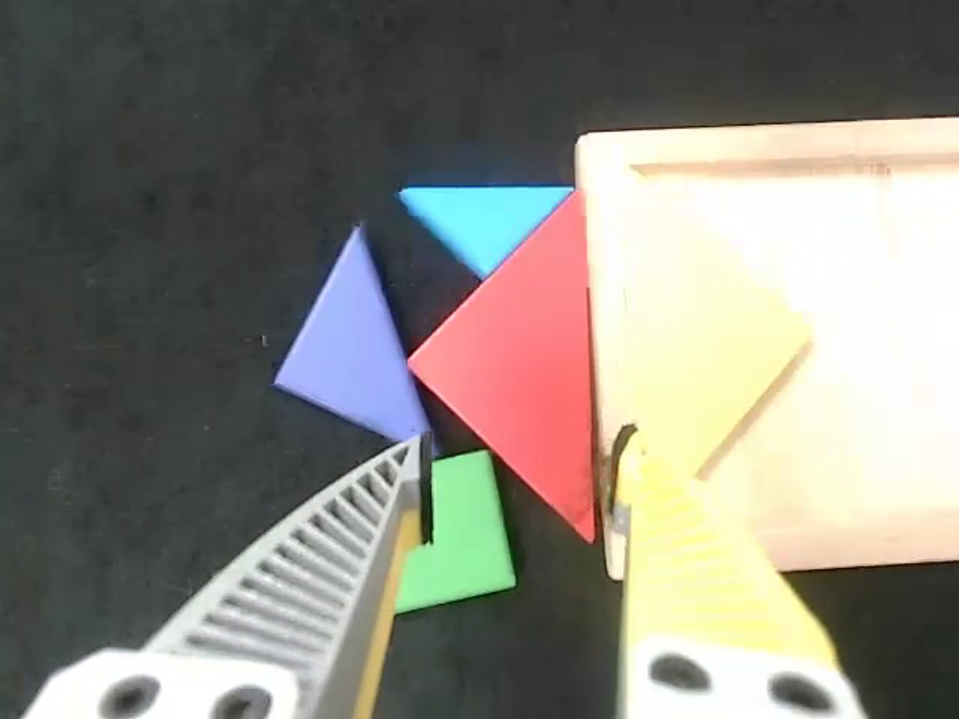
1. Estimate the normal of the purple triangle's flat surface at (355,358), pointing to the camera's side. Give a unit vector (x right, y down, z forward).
[0.04, -0.11, -0.99]
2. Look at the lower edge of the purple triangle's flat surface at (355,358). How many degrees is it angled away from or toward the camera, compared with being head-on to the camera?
toward the camera by 6 degrees
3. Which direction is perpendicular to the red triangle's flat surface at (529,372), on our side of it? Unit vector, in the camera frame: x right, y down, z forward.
[0.04, -0.11, -0.99]
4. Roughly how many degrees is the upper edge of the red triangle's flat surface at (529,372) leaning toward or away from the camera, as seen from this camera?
away from the camera by 5 degrees
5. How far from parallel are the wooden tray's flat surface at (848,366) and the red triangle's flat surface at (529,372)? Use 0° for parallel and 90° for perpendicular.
1 degree
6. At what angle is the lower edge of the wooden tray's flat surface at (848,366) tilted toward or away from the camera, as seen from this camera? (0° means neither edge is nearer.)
toward the camera by 5 degrees
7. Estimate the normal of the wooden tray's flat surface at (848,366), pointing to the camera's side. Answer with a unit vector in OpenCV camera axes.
[0.05, -0.08, -1.00]
